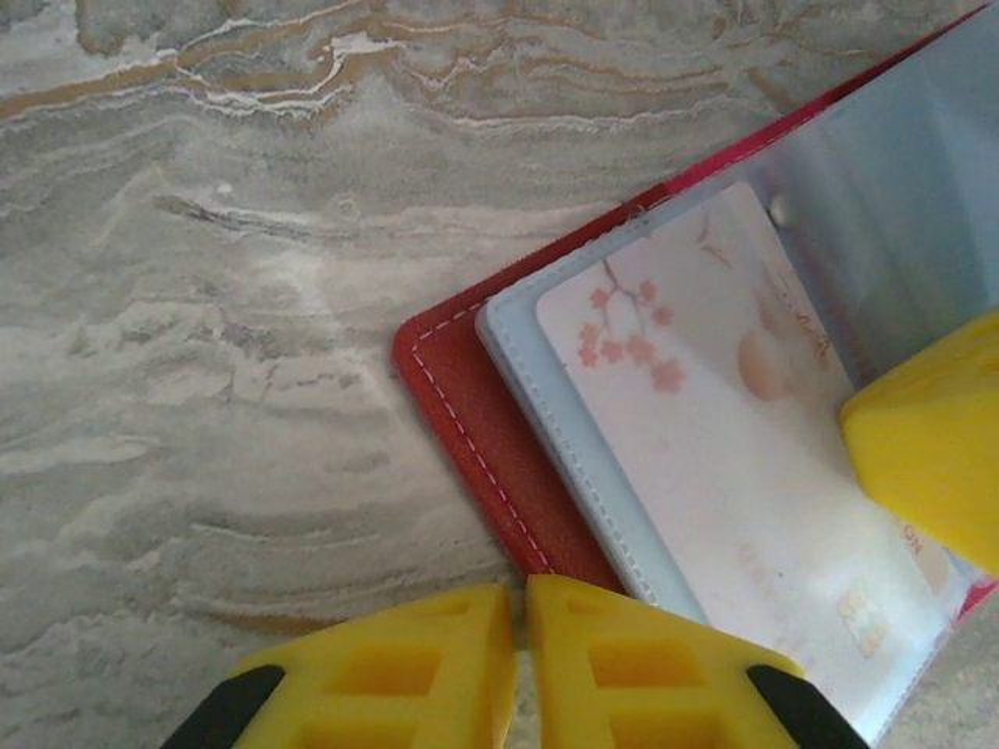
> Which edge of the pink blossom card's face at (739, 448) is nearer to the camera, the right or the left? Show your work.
Normal (right, down, forward): (0.38, -0.17, -0.91)
Result: The left edge.
